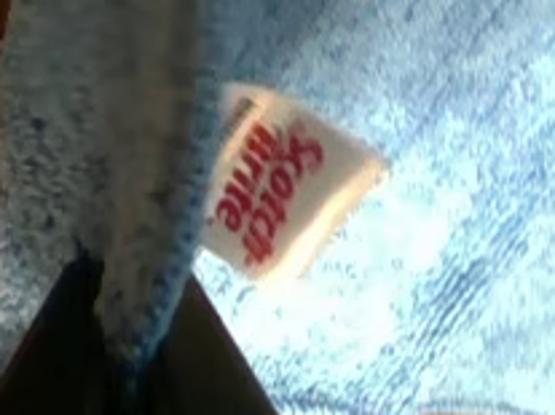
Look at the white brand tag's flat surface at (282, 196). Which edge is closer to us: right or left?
left
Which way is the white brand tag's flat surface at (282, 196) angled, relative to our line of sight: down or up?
down
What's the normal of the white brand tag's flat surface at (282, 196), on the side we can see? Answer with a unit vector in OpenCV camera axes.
x=0.52, y=0.56, z=-0.65
